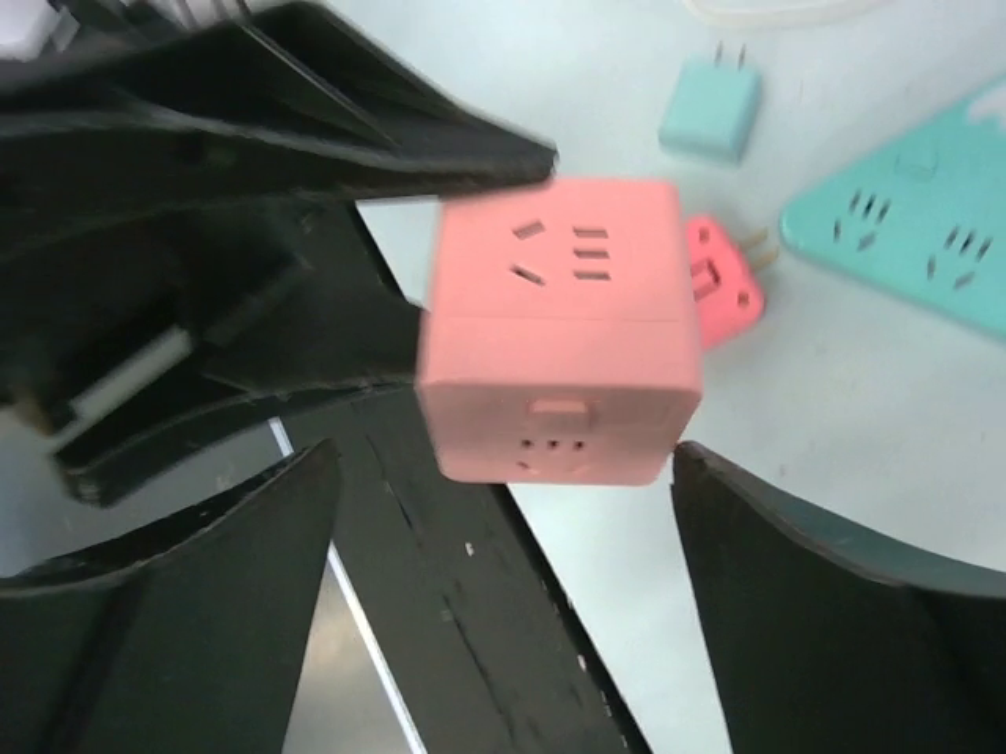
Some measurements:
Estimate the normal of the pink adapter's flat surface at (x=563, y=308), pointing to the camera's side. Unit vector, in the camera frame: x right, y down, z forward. (0.00, -0.49, -0.87)
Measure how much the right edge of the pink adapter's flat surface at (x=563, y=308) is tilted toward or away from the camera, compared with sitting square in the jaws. Away from the camera by 1 deg
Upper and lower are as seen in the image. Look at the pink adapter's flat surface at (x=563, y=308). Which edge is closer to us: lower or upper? The lower edge
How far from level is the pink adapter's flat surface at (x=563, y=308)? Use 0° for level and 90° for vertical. 33 deg
